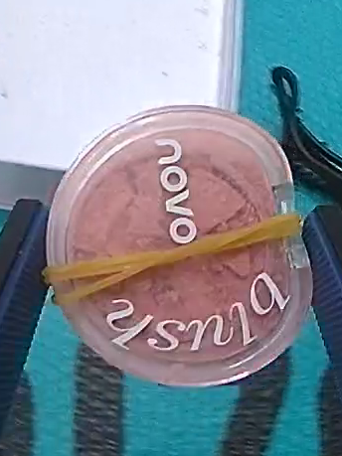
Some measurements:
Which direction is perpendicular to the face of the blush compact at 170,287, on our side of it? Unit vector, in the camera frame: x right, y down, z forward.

[0.18, -0.17, -0.97]

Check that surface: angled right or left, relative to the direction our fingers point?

Right

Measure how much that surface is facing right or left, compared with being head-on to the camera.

Right by 11°

